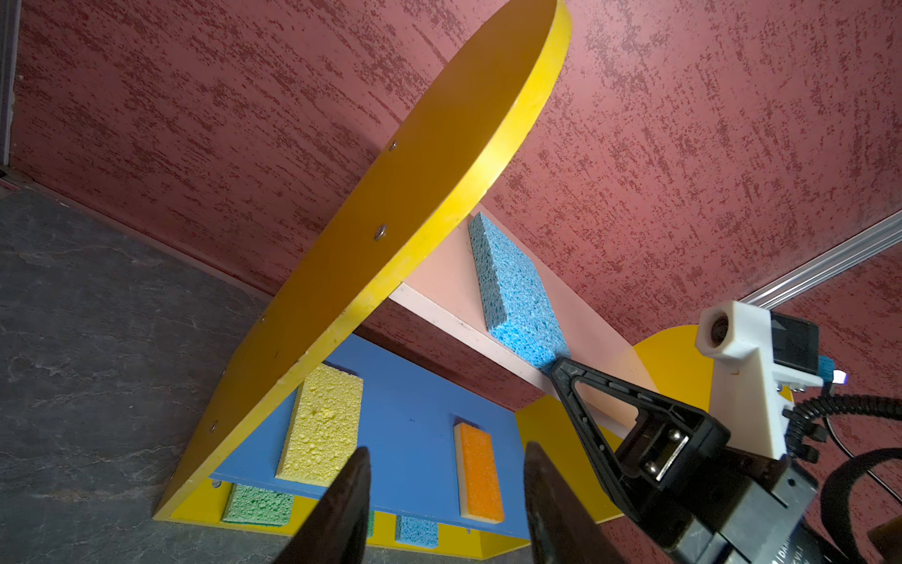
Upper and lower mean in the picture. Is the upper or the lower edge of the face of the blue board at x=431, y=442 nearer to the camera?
the lower edge

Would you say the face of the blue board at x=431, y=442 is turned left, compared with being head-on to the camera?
no

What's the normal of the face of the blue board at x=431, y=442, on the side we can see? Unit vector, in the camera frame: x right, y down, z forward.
[0.69, -0.58, -0.44]

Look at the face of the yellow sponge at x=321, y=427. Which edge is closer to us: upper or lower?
the lower edge

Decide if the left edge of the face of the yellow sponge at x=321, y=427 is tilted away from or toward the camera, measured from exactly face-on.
toward the camera

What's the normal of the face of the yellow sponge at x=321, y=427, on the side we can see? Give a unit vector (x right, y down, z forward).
[0.67, -0.57, -0.47]

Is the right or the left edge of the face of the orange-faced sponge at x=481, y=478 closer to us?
the left edge

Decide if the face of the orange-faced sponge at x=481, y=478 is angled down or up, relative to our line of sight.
up

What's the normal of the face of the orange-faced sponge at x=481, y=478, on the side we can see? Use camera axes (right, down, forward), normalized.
[0.66, -0.59, -0.46]

